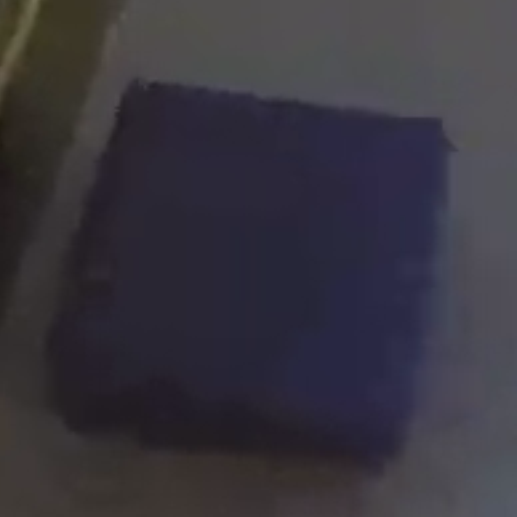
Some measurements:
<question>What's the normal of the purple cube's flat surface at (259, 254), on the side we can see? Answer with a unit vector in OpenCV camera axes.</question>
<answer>[0.06, -0.46, -0.88]</answer>
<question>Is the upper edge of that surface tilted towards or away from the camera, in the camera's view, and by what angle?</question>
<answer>28 deg away</answer>
